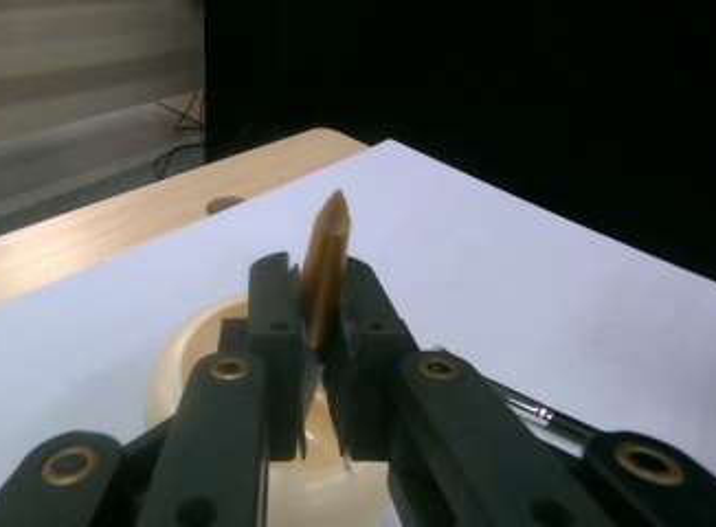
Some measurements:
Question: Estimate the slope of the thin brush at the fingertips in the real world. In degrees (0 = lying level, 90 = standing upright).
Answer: 77°

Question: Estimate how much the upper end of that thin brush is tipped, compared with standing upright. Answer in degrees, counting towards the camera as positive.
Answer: -12

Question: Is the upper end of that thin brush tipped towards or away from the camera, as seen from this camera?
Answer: towards

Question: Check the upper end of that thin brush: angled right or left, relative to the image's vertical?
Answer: right

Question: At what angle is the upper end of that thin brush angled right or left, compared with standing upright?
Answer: left by 4°

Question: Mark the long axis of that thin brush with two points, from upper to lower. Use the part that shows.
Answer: (339,189) and (312,349)

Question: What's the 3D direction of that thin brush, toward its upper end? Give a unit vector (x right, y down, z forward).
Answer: (0.17, -0.90, -0.40)

